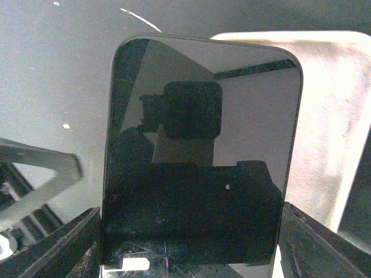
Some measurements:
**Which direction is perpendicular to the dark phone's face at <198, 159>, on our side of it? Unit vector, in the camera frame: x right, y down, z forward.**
(0.07, 0.09, -0.99)

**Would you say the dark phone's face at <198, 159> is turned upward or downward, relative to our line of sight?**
Downward.

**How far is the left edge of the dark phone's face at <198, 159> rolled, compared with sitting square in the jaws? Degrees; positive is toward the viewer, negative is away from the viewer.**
5

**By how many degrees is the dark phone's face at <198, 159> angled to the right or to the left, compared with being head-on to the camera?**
7 deg to the right.

